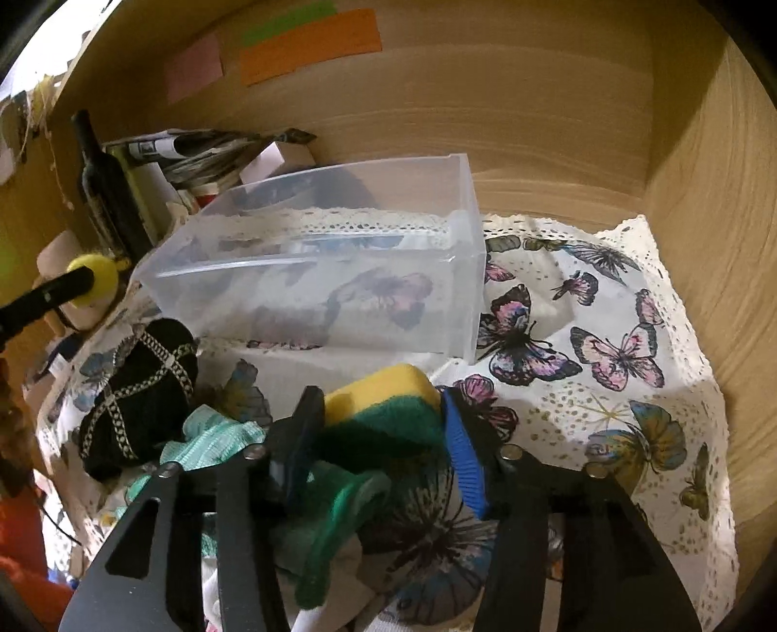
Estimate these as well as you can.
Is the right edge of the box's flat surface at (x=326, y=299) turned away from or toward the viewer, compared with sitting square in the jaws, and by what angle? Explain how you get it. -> Normal (right, down, forward): [-0.17, 0.73, -0.66]
Line between the fingertips: [1.00, 0.00, 0.03]
Result: 11 deg toward.
